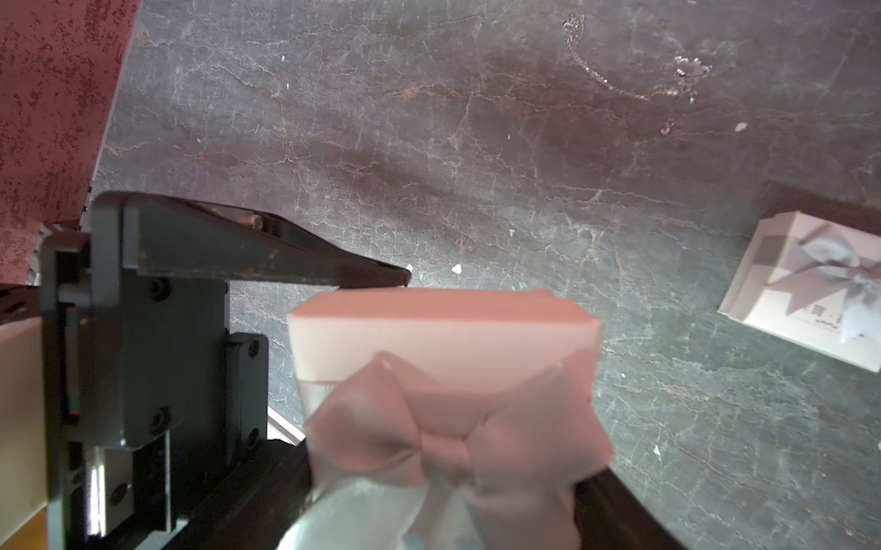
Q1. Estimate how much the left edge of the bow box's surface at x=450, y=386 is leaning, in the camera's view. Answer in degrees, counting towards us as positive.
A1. -2

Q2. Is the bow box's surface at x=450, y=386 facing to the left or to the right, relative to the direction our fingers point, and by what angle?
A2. 4 deg left

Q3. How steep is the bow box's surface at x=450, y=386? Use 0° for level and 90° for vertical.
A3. 12 deg

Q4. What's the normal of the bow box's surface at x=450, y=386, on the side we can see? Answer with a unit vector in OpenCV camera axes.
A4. (-0.05, 0.00, -1.00)

